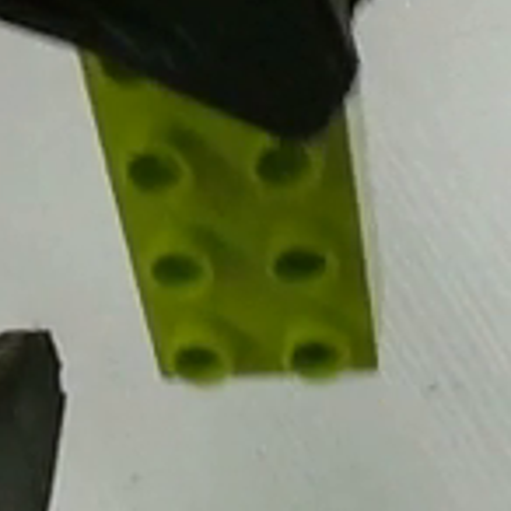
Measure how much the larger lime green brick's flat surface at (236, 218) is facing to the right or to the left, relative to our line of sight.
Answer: left by 3 degrees
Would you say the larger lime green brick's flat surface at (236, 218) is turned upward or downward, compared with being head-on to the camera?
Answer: down
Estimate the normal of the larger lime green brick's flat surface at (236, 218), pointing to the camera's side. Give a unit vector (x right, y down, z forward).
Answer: (-0.03, 0.57, -0.82)
